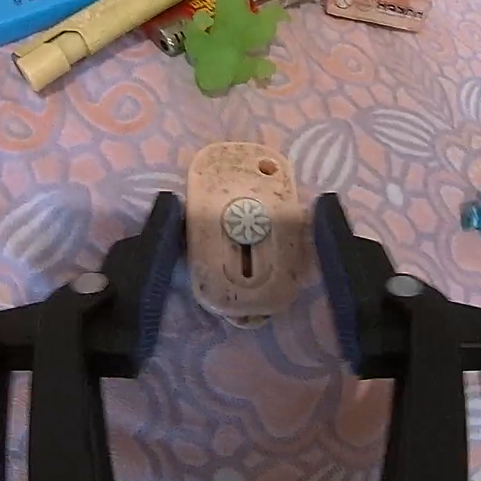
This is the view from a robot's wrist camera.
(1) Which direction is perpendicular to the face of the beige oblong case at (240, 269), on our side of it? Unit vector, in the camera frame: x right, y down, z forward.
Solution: (0.24, -0.19, -0.95)
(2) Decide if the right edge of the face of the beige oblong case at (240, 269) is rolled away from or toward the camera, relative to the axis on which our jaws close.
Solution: away from the camera
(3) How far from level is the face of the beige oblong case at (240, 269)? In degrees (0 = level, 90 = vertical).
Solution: 6 degrees
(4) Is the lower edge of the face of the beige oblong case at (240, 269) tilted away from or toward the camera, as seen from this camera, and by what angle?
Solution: toward the camera by 8 degrees
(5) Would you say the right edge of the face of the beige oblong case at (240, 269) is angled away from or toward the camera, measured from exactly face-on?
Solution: away from the camera
